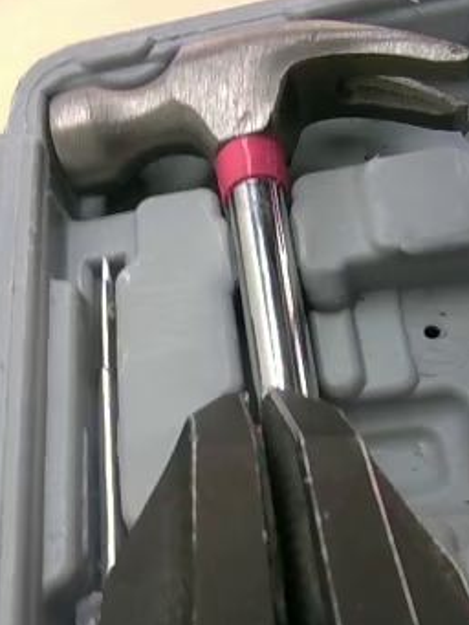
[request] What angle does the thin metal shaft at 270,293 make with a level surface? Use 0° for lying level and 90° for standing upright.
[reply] 8 degrees
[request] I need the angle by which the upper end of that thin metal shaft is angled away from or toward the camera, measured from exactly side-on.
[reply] Away by 28 degrees
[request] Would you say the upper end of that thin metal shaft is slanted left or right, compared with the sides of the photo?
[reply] Left
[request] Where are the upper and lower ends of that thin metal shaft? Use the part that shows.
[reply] 248,180 and 291,401
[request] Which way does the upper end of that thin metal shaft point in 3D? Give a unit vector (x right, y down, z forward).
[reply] x=-0.16, y=-0.88, z=0.44
